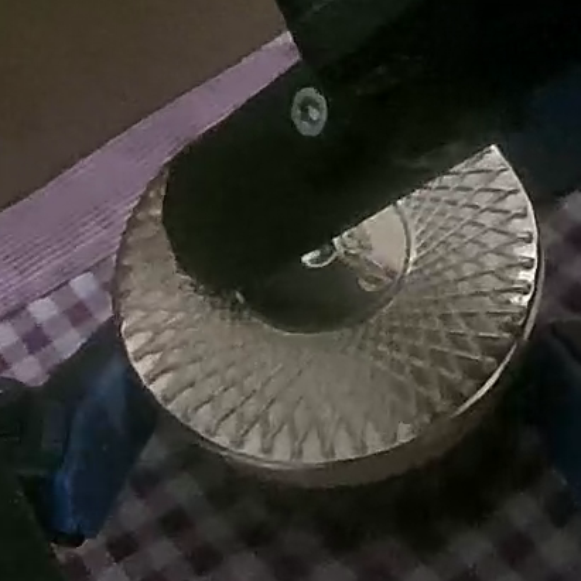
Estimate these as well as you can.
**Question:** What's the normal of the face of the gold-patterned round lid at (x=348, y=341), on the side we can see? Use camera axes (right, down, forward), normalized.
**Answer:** [-0.17, -0.36, -0.92]

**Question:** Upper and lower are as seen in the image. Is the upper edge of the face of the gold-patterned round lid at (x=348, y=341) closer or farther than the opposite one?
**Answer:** Farther.

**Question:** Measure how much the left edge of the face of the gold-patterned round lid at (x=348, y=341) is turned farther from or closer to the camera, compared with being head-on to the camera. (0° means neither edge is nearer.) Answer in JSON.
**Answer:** {"direction": "farther", "degrees": 7}

